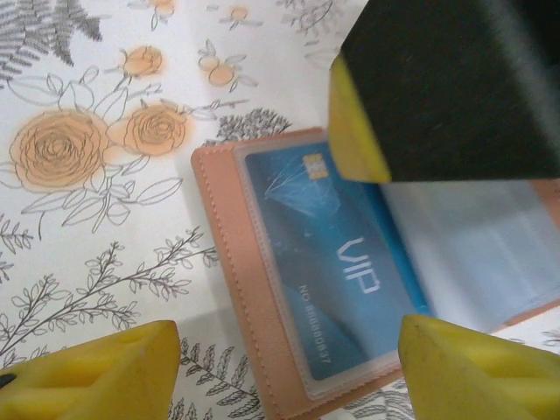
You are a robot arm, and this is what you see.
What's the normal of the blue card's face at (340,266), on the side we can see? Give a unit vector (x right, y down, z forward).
[0.11, -0.30, -0.95]
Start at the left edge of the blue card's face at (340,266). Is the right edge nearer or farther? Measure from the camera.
farther
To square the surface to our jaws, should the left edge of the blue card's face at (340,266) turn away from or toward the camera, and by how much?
turn it away from the camera by 8 deg
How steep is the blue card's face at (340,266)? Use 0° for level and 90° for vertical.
2 deg
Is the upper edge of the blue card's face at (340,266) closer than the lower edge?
no
